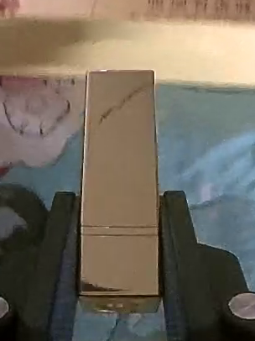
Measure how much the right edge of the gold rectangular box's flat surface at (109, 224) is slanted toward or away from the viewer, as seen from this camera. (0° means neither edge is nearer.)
3 degrees toward.

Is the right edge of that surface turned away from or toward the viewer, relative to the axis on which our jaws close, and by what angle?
2 degrees toward.

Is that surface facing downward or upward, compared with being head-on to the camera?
Up.

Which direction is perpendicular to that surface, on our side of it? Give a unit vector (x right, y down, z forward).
[-0.02, -0.47, -0.88]

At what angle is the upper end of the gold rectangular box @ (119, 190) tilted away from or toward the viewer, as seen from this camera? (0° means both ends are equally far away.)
27 degrees away.

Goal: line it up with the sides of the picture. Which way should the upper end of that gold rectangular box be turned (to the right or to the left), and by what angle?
0 degrees.

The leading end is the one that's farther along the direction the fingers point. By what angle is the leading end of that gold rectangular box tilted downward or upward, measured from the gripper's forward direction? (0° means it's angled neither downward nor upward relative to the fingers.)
37 degrees up.

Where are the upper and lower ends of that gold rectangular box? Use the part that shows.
(119, 70) and (119, 309)

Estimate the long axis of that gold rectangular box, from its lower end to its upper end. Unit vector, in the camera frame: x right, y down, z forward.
[-0.01, -0.89, 0.46]

